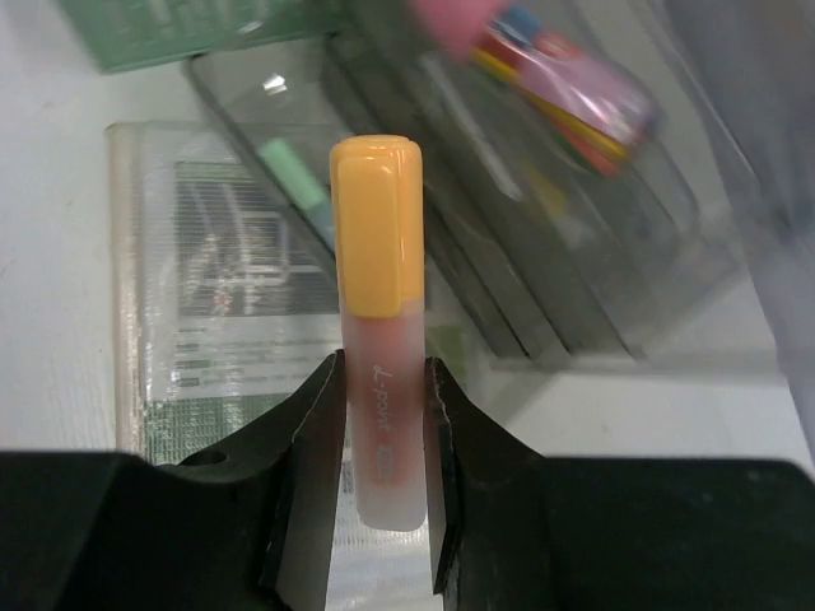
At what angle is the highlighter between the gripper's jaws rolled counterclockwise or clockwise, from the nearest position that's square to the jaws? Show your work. Ends: upper (372, 136); lower (395, 531)
Axis, lower to upper (right, down, forward): [-0.03, -0.91, -0.41]
Fingers: [0.01, -0.77, 0.64]
Result: counterclockwise by 2°
